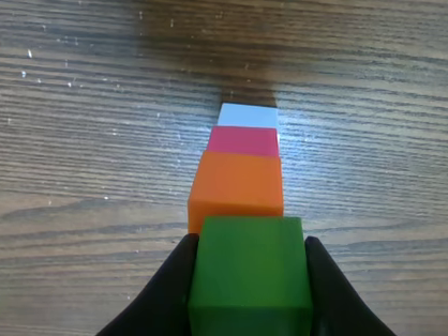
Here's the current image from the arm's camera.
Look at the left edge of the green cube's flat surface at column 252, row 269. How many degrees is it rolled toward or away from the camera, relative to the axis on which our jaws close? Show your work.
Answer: Normal (right, down, forward): x=-0.05, y=-0.67, z=-0.74
Line between the fingertips: x=1.00, y=0.03, z=-0.08
Result: 1 degree away.
